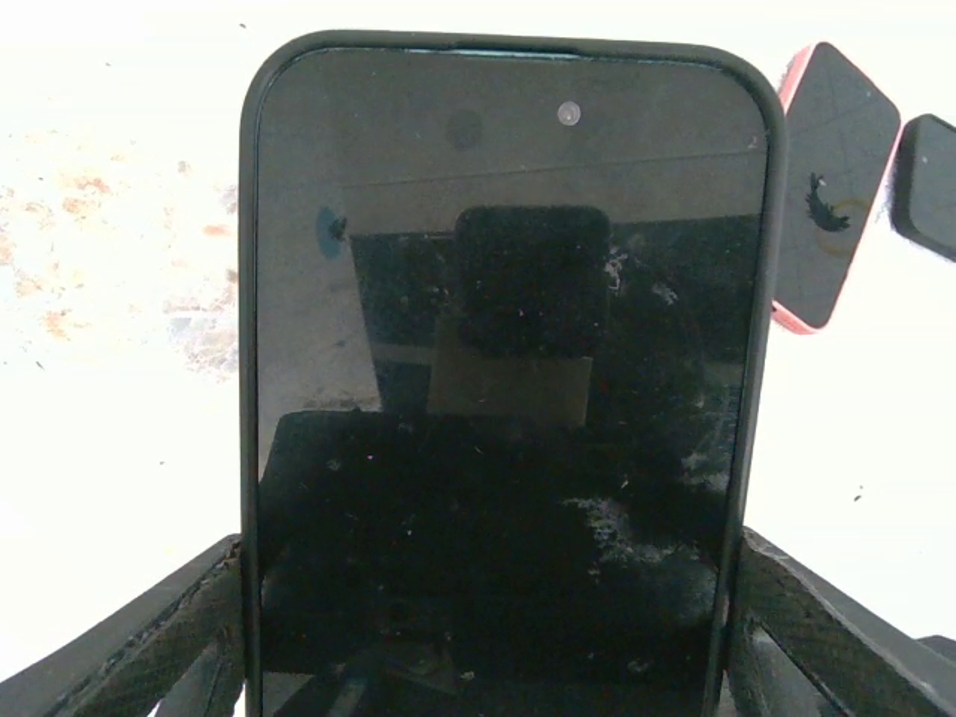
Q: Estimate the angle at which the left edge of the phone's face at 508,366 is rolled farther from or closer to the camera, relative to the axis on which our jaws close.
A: Farther by 1 degree
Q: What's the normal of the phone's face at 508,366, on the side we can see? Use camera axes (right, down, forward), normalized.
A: x=-0.03, y=0.10, z=-1.00
